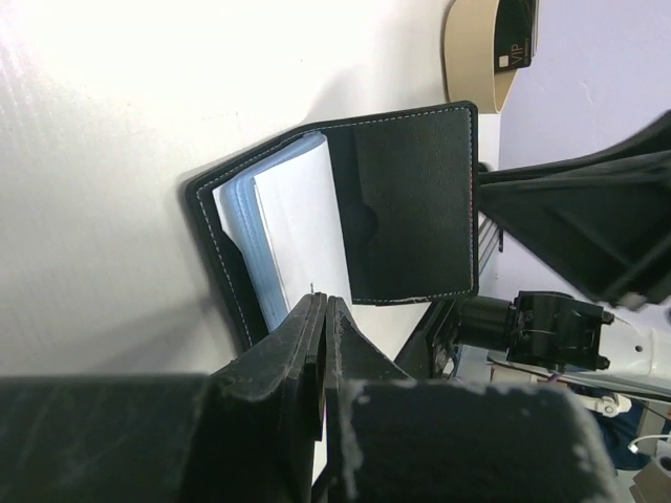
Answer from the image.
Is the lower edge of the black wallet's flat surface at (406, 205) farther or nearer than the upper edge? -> farther
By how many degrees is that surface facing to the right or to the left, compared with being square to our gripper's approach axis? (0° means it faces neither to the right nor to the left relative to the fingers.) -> 5 degrees to the left
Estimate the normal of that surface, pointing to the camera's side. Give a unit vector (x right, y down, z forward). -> (-0.09, 0.43, -0.90)
